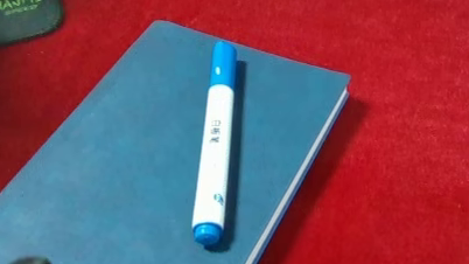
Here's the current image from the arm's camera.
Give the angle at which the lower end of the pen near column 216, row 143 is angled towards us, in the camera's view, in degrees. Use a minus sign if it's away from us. 39
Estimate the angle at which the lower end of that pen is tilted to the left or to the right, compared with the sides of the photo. left by 6°
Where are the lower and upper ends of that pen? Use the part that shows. column 205, row 244 and column 227, row 42
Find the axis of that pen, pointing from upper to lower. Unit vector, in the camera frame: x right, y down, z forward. x=-0.07, y=0.77, z=-0.63
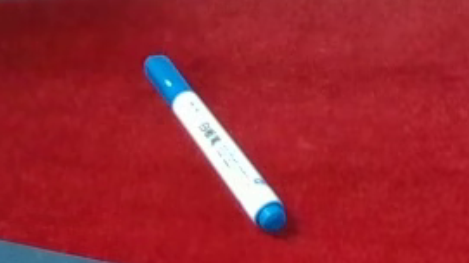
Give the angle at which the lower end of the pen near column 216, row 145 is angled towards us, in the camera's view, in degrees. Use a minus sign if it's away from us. 47
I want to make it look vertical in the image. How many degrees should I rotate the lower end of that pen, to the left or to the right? turn it left by 37°
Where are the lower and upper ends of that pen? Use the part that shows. column 280, row 229 and column 149, row 56
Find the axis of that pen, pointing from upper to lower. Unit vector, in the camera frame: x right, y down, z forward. x=0.44, y=0.54, z=-0.72
